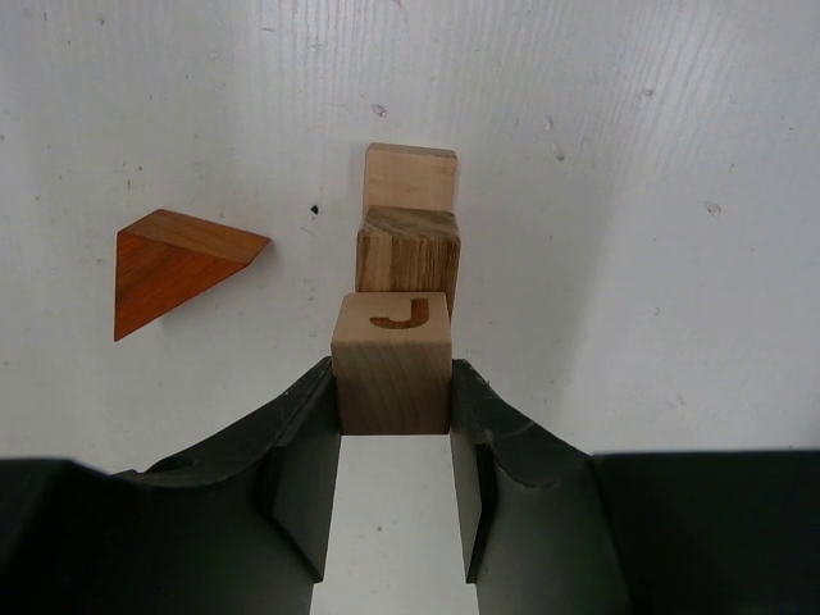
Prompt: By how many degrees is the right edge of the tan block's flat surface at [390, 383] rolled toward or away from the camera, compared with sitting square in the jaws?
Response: 1° toward

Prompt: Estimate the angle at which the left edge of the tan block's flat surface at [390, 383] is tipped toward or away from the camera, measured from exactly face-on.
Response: 4° away

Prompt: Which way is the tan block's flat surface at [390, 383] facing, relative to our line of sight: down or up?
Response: Down

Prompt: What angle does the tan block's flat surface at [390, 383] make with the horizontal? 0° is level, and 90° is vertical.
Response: 1°

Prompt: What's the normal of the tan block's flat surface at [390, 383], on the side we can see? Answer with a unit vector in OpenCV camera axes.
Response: (-0.02, 0.42, -0.90)

